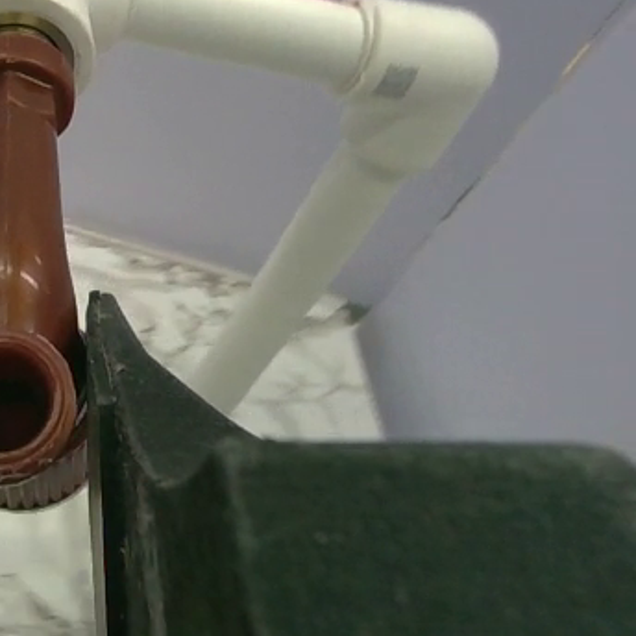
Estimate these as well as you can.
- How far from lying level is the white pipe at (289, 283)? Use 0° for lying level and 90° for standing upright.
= 86°
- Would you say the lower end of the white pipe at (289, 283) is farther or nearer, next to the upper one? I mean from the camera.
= farther
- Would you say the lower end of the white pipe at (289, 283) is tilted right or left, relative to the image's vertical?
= left
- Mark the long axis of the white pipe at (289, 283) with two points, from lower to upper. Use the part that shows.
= (207, 400) and (373, 162)
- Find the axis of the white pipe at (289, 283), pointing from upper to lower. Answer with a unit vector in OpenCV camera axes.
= x=-0.46, y=0.61, z=0.64
